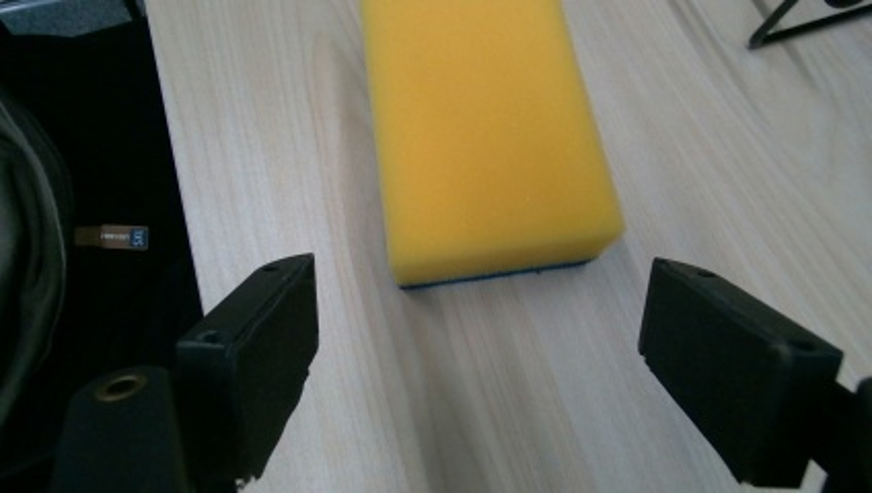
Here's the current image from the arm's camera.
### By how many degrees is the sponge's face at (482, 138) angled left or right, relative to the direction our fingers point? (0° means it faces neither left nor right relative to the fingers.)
0°.

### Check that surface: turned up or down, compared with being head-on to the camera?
Up.

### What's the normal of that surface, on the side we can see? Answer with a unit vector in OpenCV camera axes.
(0.00, -0.28, -0.96)

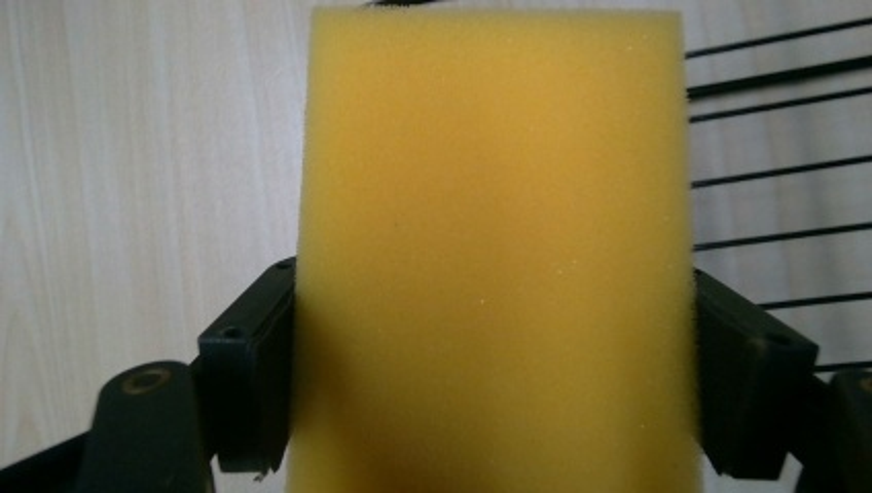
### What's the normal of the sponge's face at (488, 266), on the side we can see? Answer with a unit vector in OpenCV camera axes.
(-0.03, -0.04, -1.00)

